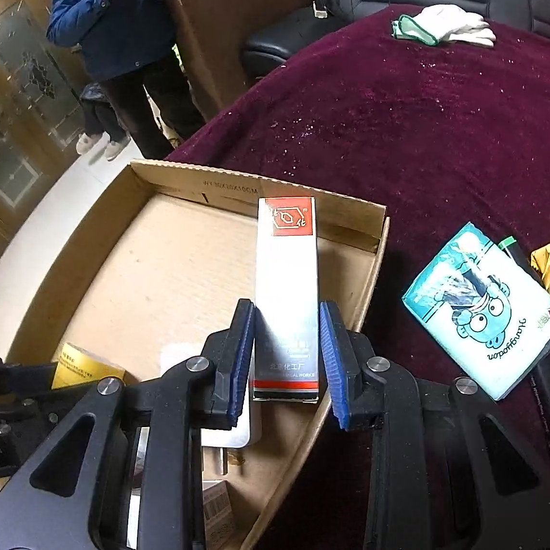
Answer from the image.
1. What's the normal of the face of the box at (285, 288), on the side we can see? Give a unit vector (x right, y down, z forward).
[-0.20, -0.30, -0.93]
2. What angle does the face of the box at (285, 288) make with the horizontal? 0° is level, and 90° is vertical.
10°
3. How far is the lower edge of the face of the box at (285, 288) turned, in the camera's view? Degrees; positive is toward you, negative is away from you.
15
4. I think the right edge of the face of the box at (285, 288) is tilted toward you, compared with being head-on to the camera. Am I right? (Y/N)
Y
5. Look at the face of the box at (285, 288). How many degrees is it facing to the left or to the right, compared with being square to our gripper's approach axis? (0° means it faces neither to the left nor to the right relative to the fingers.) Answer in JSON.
{"direction": "left", "degrees": 13}
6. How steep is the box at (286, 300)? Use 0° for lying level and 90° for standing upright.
9°
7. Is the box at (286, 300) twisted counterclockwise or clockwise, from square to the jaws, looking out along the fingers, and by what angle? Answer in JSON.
{"direction": "none", "degrees": 0}
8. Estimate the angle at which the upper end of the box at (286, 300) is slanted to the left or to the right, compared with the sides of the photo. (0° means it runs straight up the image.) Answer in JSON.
{"direction": "none", "degrees": 0}
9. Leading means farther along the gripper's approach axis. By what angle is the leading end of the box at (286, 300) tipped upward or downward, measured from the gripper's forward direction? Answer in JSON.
{"direction": "up", "degrees": 51}
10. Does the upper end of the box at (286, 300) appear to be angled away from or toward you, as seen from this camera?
away
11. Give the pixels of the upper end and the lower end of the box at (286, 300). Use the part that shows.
(287, 197) and (285, 402)
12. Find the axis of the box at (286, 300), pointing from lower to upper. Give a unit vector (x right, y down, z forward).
[0.02, -0.95, 0.30]
